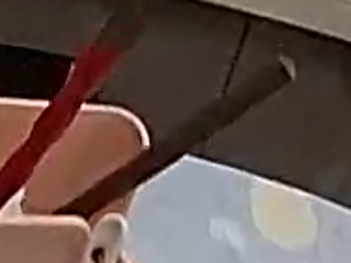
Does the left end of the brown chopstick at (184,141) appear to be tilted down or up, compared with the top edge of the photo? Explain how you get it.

Ends: left (69,217); right (297,65)
Result: Down

